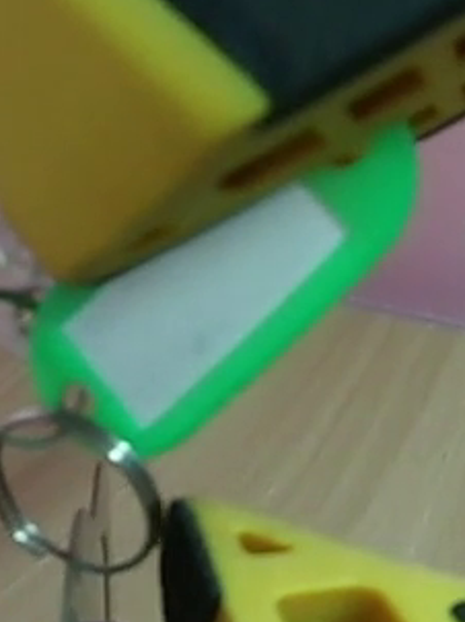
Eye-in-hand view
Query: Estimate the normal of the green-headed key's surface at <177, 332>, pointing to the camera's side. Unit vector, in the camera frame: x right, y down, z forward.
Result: x=-0.32, y=0.14, z=-0.94
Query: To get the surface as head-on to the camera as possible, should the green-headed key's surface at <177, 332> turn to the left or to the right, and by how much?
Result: turn it 22° to the right
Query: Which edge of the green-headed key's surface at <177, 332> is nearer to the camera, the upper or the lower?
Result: the upper edge
